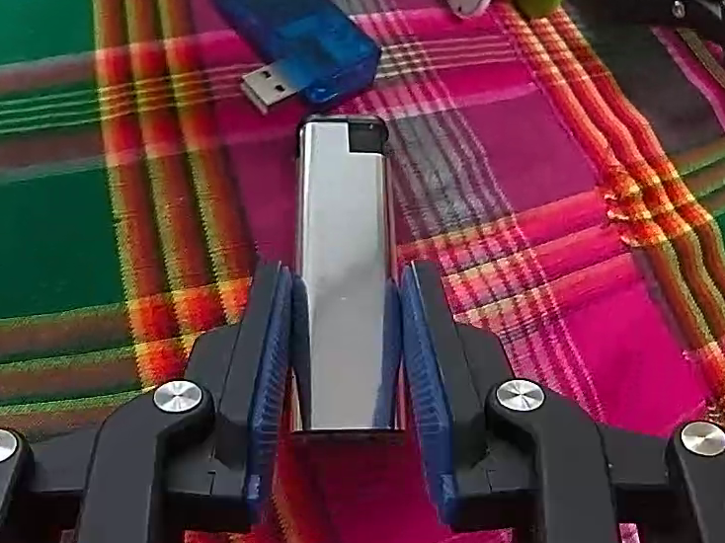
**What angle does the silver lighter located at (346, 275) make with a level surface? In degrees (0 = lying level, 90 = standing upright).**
1°

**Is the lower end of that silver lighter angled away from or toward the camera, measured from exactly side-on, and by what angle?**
Toward by 27°

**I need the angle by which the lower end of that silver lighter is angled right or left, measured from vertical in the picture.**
Right by 1°

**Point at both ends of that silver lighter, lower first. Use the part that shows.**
(349, 433) and (343, 116)

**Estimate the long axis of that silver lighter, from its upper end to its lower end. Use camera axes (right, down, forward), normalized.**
x=0.03, y=0.90, z=-0.43

